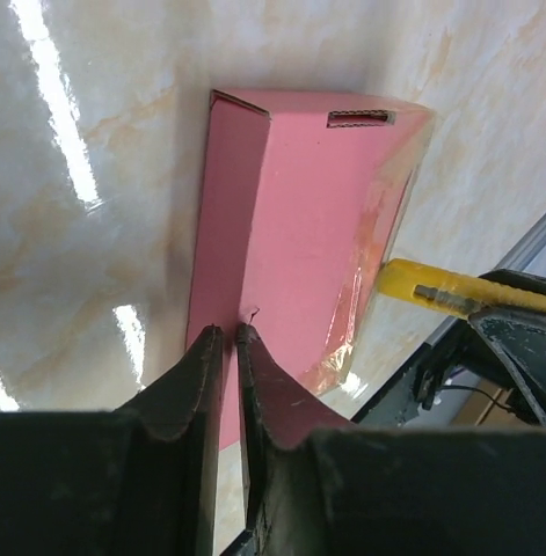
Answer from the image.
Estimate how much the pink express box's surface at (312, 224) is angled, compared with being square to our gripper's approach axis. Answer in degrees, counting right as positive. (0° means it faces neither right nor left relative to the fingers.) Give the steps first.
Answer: Normal (right, down, forward): (0.70, 0.45, -0.56)
Fingers: (-0.06, -0.76, 0.64)
Result: 41
